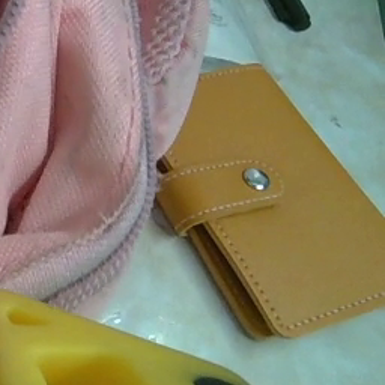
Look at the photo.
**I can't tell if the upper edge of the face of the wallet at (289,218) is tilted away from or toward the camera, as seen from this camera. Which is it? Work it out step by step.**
Normal (right, down, forward): x=0.49, y=-0.50, z=-0.72
Result: Away from the camera.

